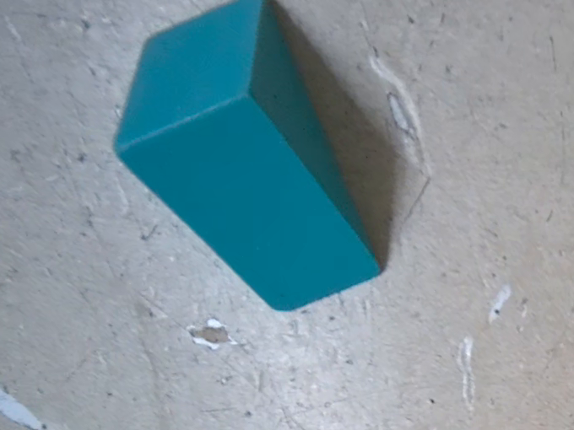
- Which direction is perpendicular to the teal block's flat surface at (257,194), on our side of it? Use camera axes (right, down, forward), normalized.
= x=-0.17, y=0.51, z=-0.84
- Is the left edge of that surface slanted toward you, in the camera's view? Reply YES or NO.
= NO
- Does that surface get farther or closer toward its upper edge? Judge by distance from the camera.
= Closer
